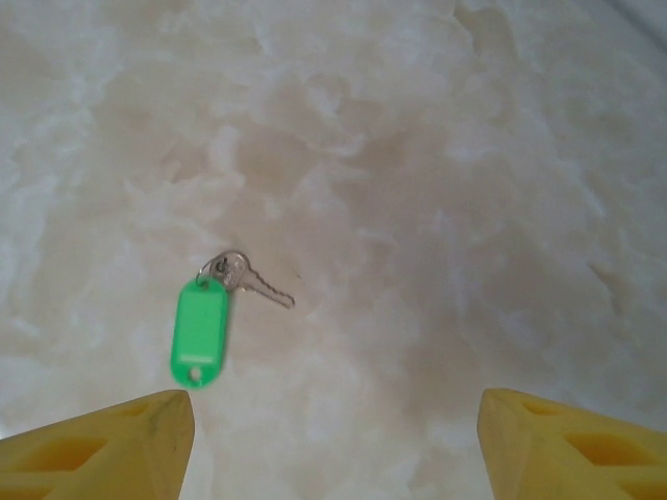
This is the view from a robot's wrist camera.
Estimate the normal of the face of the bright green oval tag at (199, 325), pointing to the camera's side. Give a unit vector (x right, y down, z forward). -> (0.01, -0.21, -0.98)
